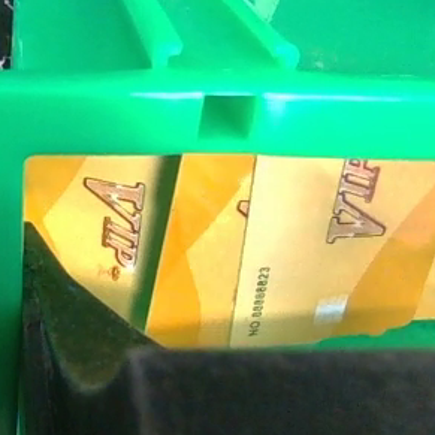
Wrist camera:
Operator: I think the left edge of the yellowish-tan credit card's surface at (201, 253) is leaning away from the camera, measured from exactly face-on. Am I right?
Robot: no
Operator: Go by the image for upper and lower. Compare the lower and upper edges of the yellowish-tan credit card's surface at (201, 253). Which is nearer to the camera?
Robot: upper
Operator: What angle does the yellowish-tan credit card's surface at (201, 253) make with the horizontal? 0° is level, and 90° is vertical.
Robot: 4 deg
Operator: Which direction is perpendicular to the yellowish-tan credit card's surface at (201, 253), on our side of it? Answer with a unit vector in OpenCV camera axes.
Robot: (0.27, 0.55, -0.79)
